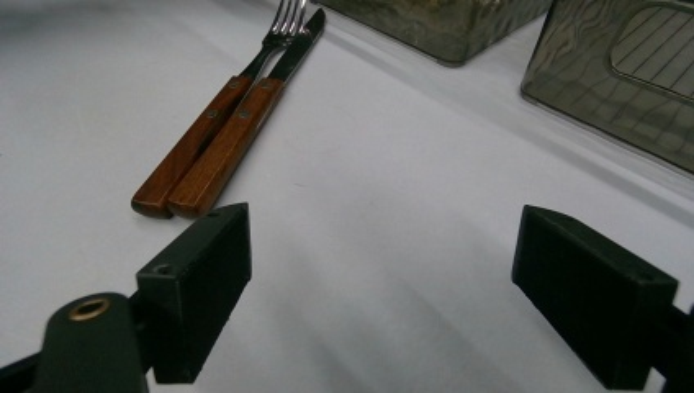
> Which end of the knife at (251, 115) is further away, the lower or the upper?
upper
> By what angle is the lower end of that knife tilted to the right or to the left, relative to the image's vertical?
left by 36°
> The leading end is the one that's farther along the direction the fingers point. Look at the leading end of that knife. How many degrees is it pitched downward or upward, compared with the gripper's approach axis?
up by 31°
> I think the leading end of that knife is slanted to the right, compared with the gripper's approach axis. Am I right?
yes
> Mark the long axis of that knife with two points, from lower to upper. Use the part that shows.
(179, 216) and (325, 12)
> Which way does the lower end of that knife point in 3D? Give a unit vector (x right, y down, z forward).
x=-0.24, y=0.72, z=-0.65
